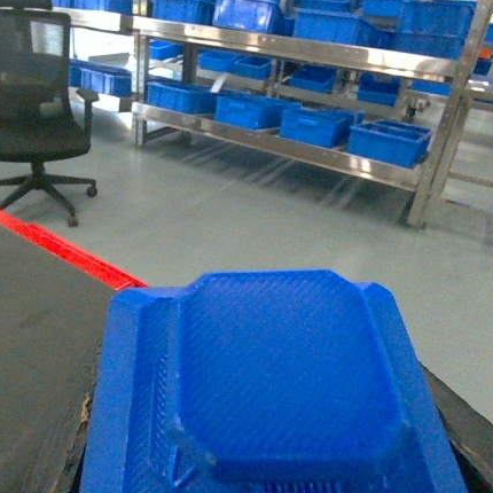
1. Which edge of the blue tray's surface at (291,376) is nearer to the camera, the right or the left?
the left edge
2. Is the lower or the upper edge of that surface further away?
the upper edge
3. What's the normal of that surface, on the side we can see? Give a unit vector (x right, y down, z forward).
[0.13, -0.60, -0.79]
